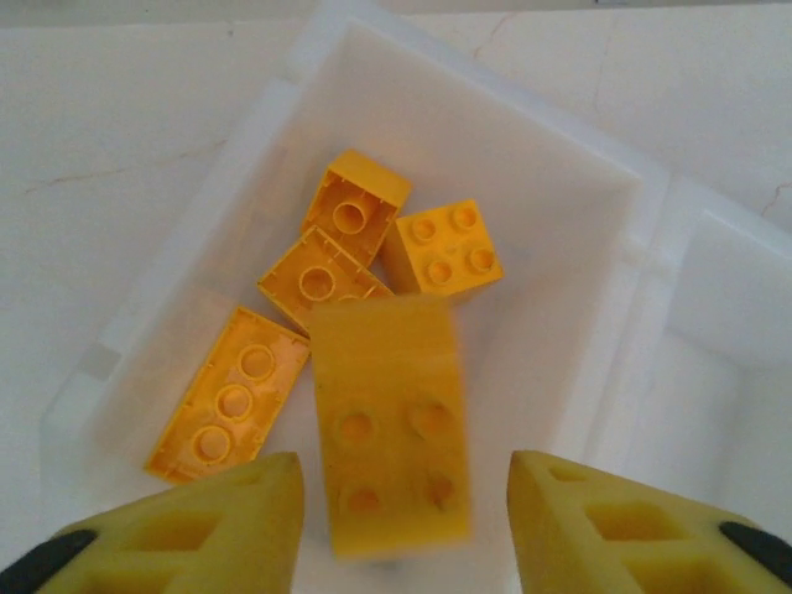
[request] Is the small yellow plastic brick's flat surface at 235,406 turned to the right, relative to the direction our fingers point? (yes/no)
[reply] yes
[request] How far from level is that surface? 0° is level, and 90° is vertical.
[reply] 3 deg
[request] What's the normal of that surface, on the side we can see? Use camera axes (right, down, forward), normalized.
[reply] x=0.14, y=-0.23, z=-0.96
